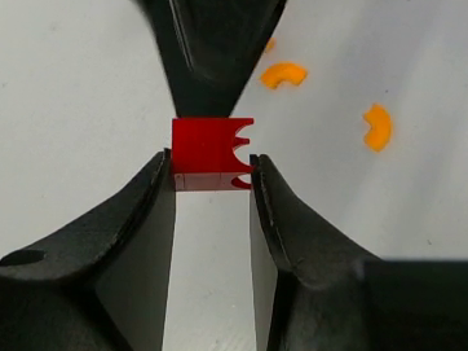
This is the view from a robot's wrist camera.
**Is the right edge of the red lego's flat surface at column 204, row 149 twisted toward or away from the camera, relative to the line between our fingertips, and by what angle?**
toward by 2°

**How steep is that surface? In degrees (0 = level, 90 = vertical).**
11°

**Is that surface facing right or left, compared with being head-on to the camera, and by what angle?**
left by 6°

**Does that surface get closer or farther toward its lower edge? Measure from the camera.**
closer

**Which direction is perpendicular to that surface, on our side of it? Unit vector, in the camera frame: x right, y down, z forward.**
(-0.04, -0.21, -0.98)

